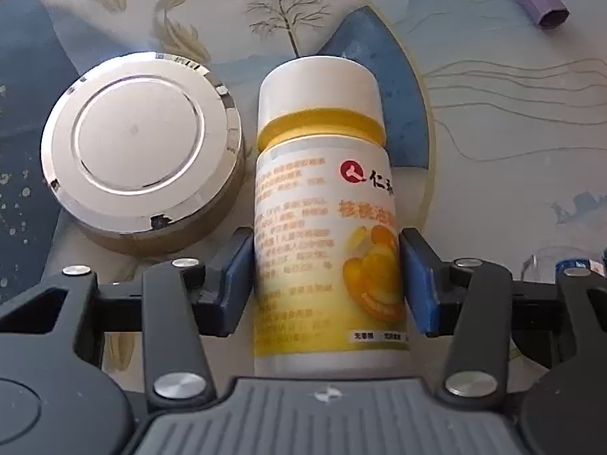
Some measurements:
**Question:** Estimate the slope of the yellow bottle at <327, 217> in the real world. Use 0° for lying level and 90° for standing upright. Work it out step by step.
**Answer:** Ends: upper <321, 56>; lower <333, 377>
Axis, lower to upper (right, down, forward): [-0.01, -0.91, 0.42]
Up: [0.07, -0.35, -0.93]
Result: 4 deg.

